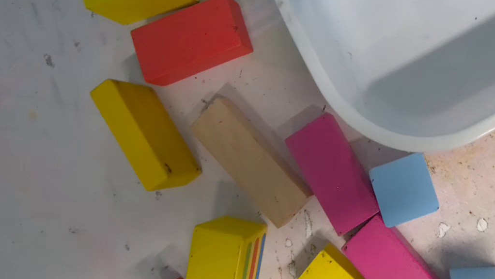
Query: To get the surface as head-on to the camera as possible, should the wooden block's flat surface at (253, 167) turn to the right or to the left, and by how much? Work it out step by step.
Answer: Normal (right, down, forward): [-0.49, 0.01, -0.87]
Result: turn it 29° to the right
